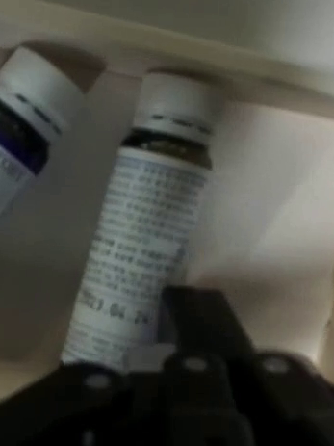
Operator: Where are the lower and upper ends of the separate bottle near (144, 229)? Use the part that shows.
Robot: (97, 373) and (192, 79)
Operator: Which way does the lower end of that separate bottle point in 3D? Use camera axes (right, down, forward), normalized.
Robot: x=-0.31, y=0.95, z=0.00
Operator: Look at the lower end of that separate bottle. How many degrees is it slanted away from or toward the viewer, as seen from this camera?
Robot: 1° away from the viewer.
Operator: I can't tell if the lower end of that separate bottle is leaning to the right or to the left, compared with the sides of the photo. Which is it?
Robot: To the left.
